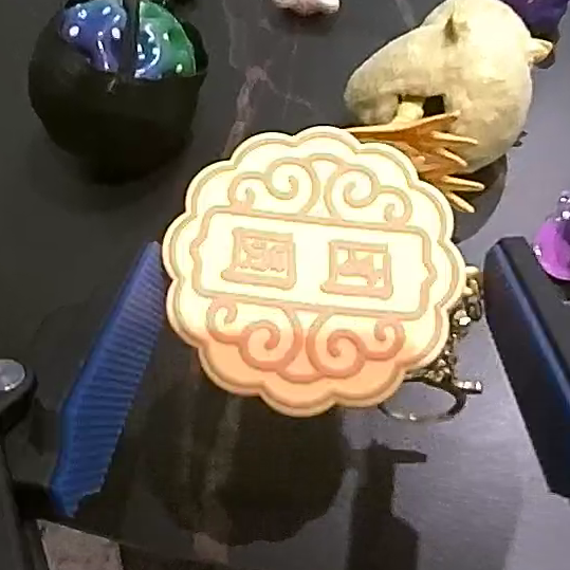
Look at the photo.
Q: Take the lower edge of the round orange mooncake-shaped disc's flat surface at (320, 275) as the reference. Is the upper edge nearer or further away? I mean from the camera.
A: Further away
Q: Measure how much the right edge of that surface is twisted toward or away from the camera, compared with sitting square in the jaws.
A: 1° away
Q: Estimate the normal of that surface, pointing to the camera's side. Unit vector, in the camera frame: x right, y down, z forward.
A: (-0.03, -0.25, -0.97)
